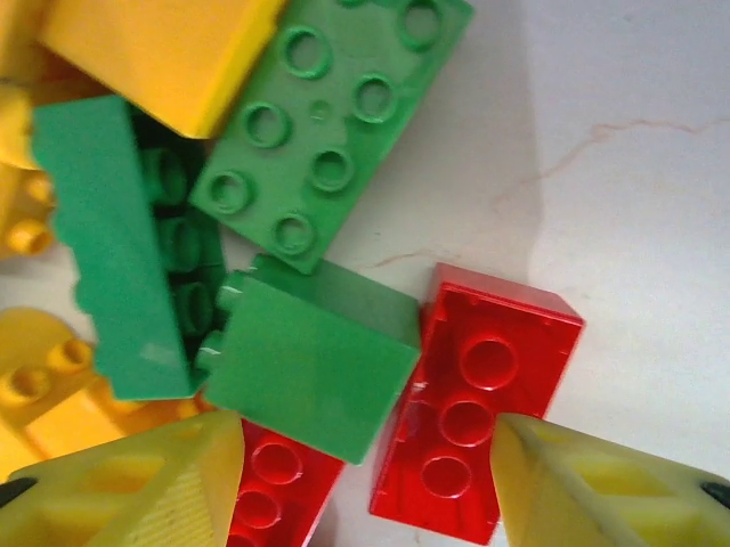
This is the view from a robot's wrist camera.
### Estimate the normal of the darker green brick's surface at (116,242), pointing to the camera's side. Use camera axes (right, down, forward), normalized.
x=-0.11, y=0.28, z=-0.95

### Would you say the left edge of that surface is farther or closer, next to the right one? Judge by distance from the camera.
Farther.

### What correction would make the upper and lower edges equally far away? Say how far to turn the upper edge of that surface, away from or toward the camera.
Turn it 16° away from the camera.

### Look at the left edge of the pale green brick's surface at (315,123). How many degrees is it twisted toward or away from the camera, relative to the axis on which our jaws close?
4° away.

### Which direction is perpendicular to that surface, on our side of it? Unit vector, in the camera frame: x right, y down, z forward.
x=-0.07, y=0.29, z=-0.95

